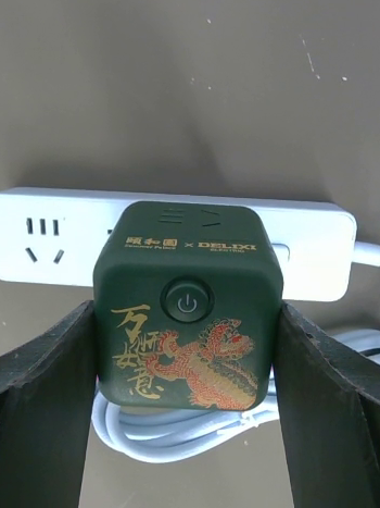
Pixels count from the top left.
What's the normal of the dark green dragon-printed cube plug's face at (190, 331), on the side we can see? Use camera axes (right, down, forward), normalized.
[0.00, 0.31, -0.95]
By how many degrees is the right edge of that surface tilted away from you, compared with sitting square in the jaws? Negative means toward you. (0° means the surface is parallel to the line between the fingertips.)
0
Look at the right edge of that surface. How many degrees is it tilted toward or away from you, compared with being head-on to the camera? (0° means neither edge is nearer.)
0°
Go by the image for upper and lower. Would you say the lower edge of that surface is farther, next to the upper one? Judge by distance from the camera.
Yes
